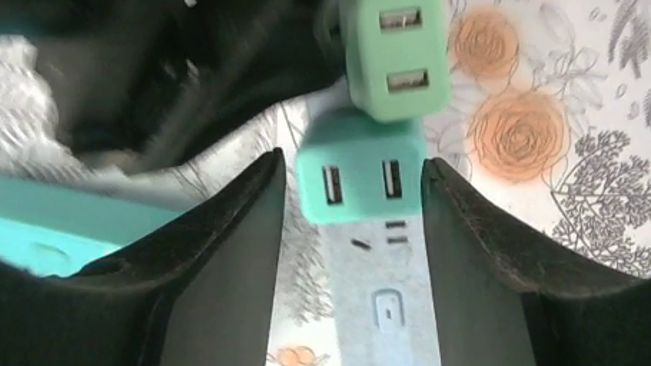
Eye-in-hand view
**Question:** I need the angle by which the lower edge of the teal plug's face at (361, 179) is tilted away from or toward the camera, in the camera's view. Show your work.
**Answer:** Normal (right, down, forward): (-0.09, 0.30, -0.95)
Result: Away by 17 degrees.

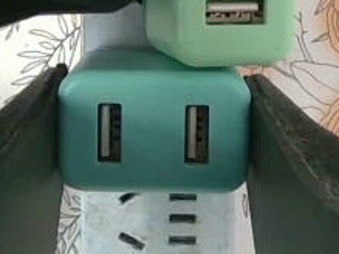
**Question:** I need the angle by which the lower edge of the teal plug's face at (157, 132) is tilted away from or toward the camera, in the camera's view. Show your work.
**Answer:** Normal (right, down, forward): (0.02, 0.23, -0.97)
Result: Away by 14 degrees.

